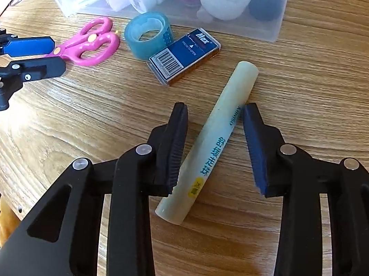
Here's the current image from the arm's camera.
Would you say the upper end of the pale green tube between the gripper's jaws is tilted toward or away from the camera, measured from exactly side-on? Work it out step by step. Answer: Ends: upper (249, 62); lower (169, 222)
Axis, lower to upper (right, down, forward): (0.47, -0.87, 0.16)
Result: away
